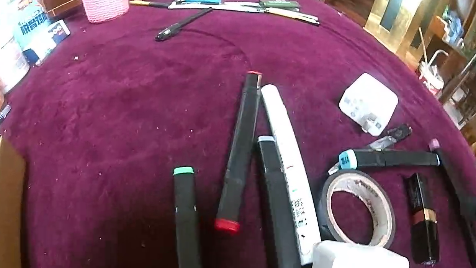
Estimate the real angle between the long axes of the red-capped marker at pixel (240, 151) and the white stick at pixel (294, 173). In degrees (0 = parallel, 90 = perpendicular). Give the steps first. Ends: upper (255, 71); lower (224, 232)
Axis, lower to upper (right, down, forward): (0.15, -0.72, 0.68)
Other ends: upper (267, 85); lower (312, 264)
Other axis, lower to upper: (-0.10, -0.73, 0.68)
Result: 15 degrees.
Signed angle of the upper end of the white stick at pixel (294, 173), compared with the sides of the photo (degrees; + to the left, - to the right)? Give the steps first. Ends: upper (267, 85); lower (312, 264)
Result: 14
